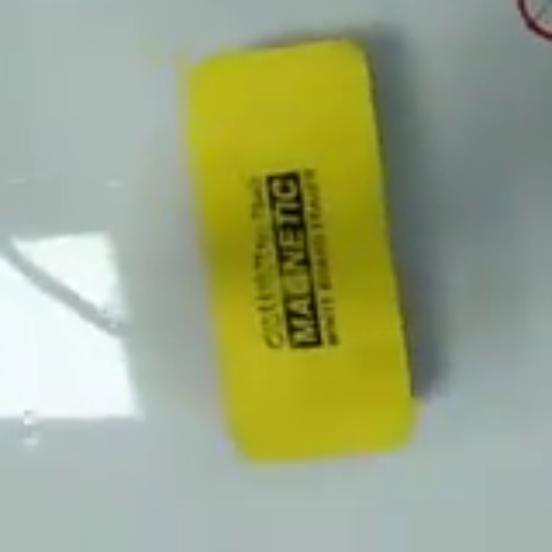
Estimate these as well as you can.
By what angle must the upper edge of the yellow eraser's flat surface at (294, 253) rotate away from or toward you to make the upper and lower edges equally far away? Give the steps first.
Normal (right, down, forward): x=-0.09, y=0.14, z=-0.99
Result: turn it away from me by 7 deg
